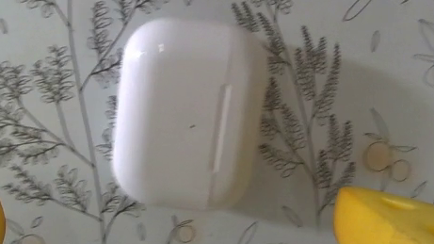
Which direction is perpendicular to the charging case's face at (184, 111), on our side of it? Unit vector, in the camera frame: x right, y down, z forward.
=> x=0.16, y=0.30, z=-0.94
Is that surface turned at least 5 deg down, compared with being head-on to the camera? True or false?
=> True.
